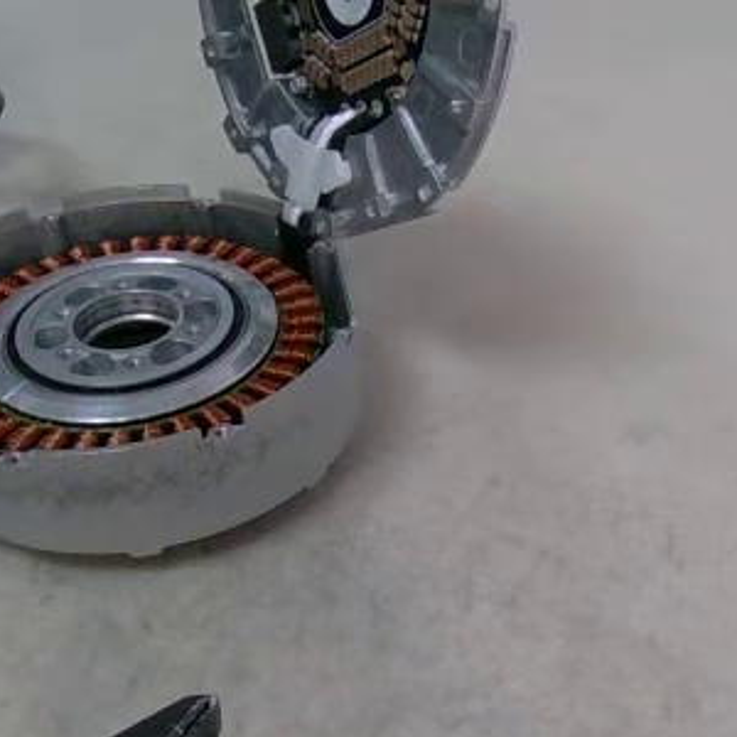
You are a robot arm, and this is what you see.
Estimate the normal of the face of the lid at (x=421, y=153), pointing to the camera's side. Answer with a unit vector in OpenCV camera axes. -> [-0.19, 0.15, -0.97]
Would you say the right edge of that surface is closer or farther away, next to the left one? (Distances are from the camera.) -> closer
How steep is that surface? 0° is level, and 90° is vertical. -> 63 degrees
